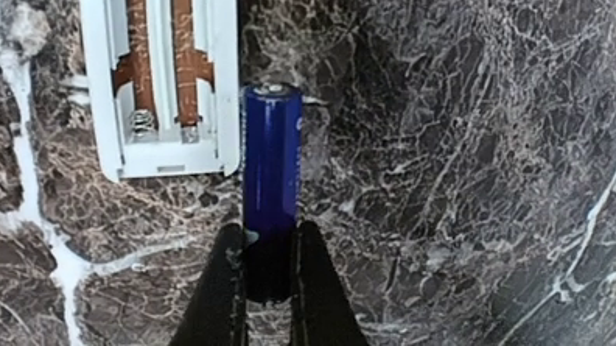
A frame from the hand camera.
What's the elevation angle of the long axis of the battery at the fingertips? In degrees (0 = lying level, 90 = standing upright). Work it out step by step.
Ends: upper [272, 84]; lower [269, 301]
Axis, lower to upper (right, down, forward): [0.03, -0.92, -0.38]
Up: [0.26, 0.55, -0.80]
Result: 11°
